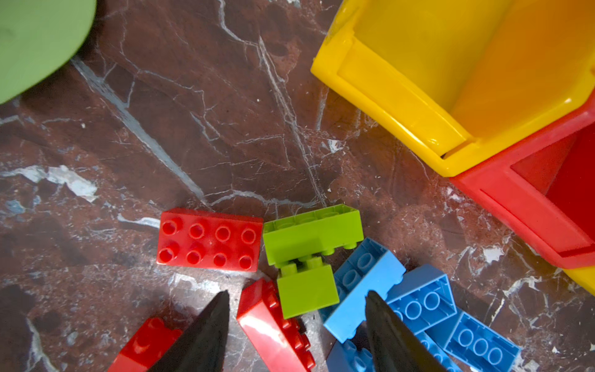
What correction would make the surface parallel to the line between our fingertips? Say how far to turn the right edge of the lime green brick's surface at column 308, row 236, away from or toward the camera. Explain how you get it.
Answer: Normal (right, down, forward): [0.12, 0.01, -0.99]
Line between the fingertips: [1.00, 0.00, 0.02]
Result: turn it 6 deg toward the camera
